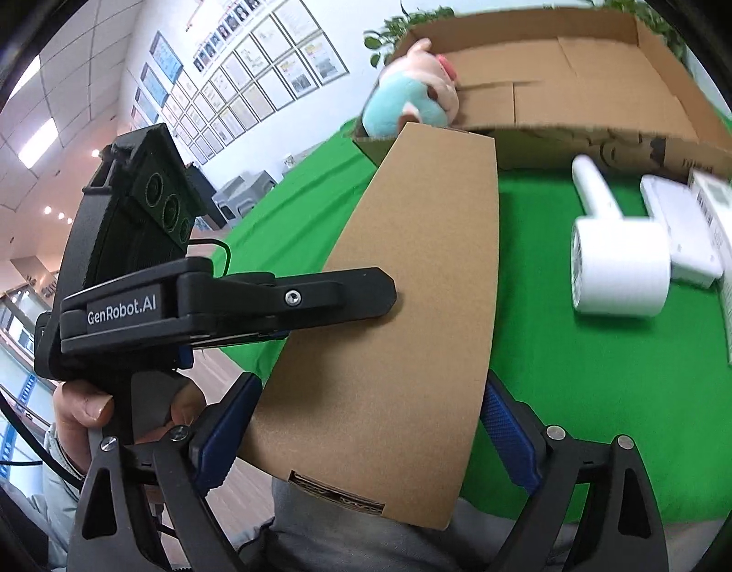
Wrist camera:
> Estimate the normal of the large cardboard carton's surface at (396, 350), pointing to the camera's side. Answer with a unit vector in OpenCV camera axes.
(-0.06, -0.53, -0.84)
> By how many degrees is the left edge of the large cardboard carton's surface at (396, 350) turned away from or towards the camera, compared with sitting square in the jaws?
4 degrees away from the camera
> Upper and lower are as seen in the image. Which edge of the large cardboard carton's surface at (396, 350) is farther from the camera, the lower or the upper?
the upper edge
